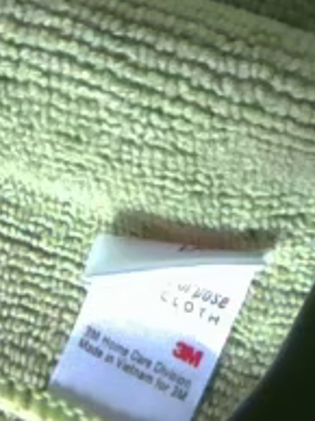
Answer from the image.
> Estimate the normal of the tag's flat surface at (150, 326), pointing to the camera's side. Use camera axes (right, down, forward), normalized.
x=-0.49, y=0.49, z=-0.72
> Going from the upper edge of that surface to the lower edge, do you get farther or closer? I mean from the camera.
farther
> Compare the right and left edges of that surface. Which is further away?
left
